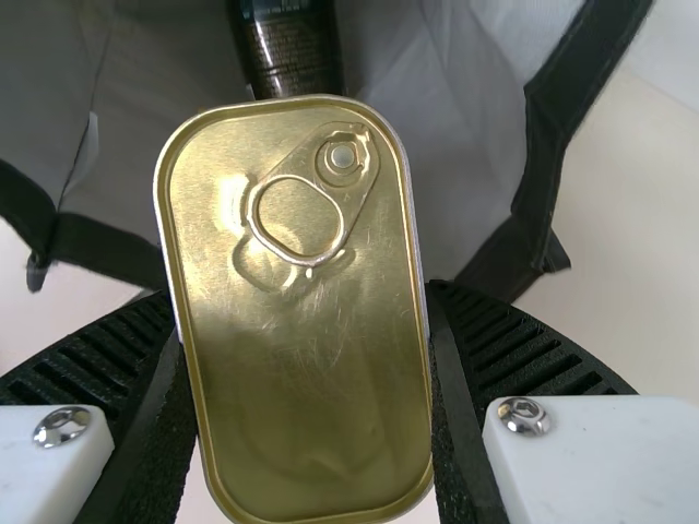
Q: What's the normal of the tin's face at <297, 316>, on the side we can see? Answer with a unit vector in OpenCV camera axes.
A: (0.04, 0.03, -1.00)
